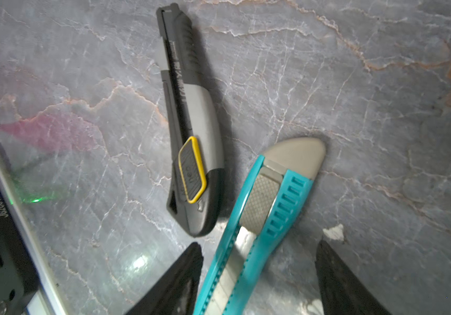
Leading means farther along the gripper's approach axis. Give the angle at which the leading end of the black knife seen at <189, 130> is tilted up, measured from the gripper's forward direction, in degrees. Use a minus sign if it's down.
51
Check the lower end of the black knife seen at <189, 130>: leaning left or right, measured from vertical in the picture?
right
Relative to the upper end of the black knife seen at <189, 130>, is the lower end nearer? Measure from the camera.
yep
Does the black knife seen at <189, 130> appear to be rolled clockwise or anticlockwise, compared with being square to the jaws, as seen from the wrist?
anticlockwise
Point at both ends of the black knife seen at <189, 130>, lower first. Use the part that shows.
<205, 235> and <170, 3>
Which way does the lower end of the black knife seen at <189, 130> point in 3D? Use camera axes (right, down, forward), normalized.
(0.19, 0.96, -0.22)
